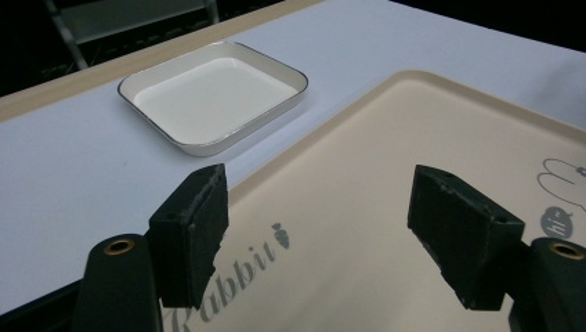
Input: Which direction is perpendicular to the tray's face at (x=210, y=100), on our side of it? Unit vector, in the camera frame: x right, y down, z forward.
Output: [0.02, -0.67, -0.74]
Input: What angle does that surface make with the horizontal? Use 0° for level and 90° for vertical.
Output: 2 degrees
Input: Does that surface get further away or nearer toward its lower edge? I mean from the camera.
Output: Nearer
